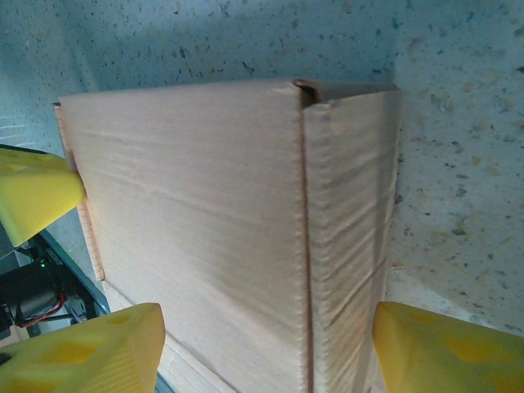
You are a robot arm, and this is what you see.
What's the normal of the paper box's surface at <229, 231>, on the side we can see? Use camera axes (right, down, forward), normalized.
x=-0.66, y=0.28, z=-0.70
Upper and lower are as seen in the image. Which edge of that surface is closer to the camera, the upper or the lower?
upper
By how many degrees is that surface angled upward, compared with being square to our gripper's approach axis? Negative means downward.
4
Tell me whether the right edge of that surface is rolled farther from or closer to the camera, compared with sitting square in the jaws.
closer
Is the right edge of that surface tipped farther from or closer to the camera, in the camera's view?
closer
